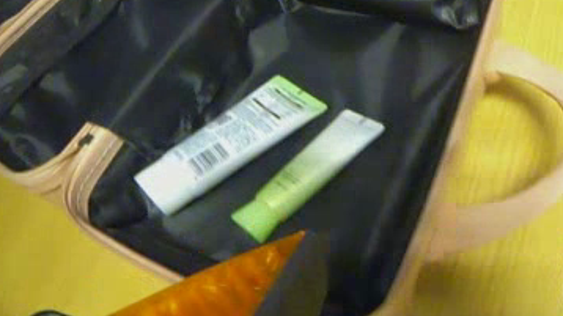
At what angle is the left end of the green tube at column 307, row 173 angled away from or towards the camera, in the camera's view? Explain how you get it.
Ends: left column 244, row 232; right column 370, row 114
Axis, right to left (right, down, forward): x=-0.69, y=0.70, z=-0.17
Result: 11 degrees towards the camera.
